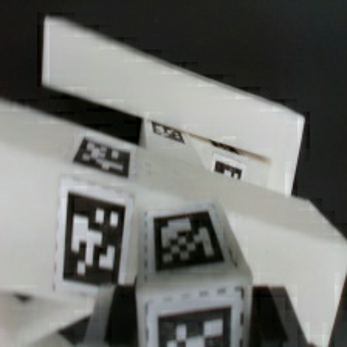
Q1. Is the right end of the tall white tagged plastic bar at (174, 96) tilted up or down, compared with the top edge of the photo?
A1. down

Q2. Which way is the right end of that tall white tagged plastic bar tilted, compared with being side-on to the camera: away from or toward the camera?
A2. away from the camera

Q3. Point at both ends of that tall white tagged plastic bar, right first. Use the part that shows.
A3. (300, 141) and (43, 47)

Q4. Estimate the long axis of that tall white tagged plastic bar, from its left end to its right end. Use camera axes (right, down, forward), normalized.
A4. x=0.97, y=0.16, z=0.21

